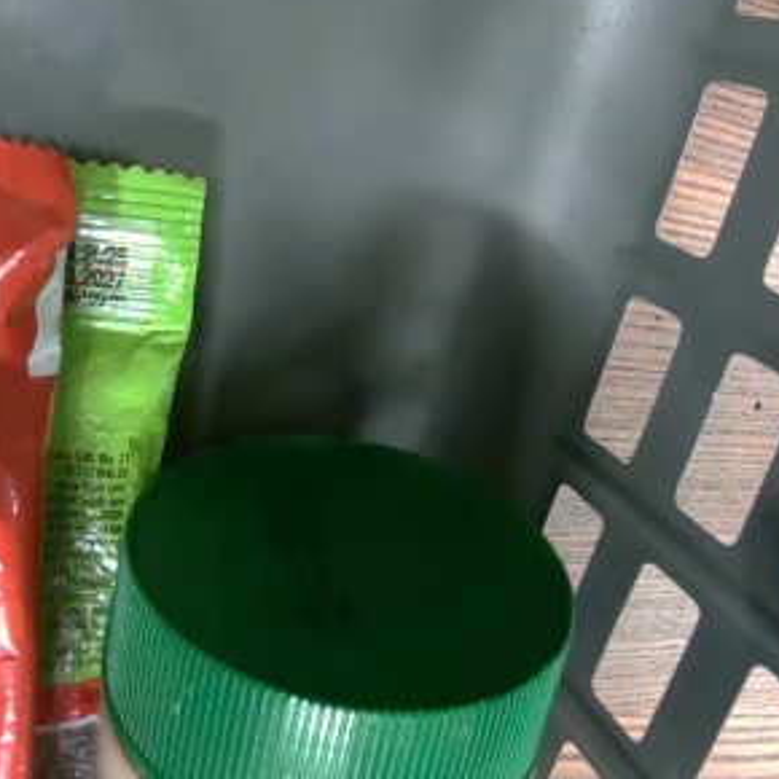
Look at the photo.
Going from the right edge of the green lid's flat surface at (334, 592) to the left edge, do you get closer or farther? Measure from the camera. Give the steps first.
Normal (right, down, forward): [0.18, -0.86, -0.48]
Result: Closer.

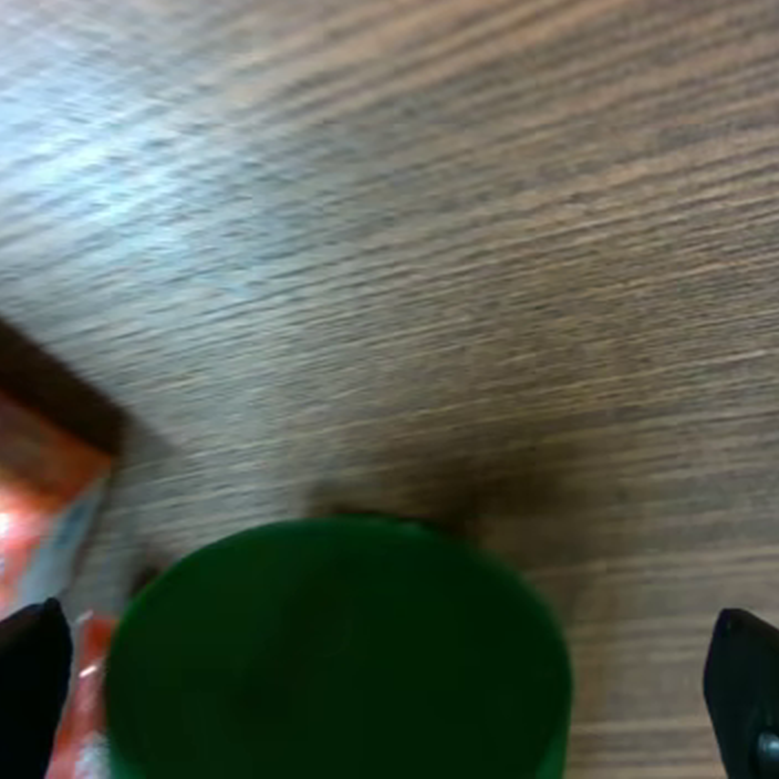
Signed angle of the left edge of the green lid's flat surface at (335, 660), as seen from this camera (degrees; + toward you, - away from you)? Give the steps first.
Normal (right, down, forward): [0.04, -0.92, -0.40]
Result: 0

